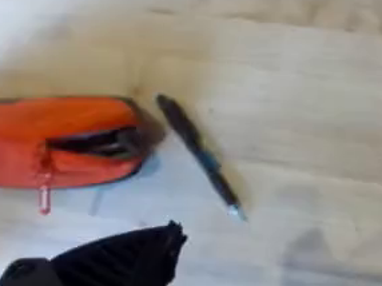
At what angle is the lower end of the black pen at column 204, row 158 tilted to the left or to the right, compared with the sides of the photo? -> right by 33 degrees
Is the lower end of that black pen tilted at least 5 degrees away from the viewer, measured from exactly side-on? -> no
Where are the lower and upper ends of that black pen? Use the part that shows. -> column 244, row 220 and column 162, row 93
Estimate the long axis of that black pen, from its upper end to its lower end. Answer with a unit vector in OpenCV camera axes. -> x=0.51, y=0.80, z=-0.33
